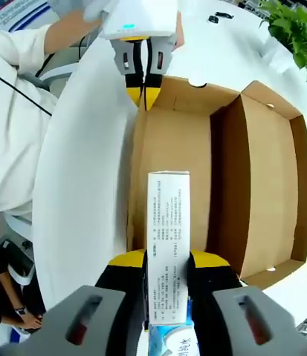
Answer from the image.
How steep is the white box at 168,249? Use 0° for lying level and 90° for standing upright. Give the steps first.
Ends: upper 168,171; lower 167,325
Axis, lower to upper (right, down, forward): [0.02, -0.98, 0.21]
Up: [0.07, -0.15, -0.99]
Result: 4°.
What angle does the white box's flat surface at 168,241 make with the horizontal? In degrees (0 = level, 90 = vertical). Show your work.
Normal (right, down, forward): [-0.02, -0.21, -0.98]
Up: [0.07, -0.15, -0.99]
Result: 6°.
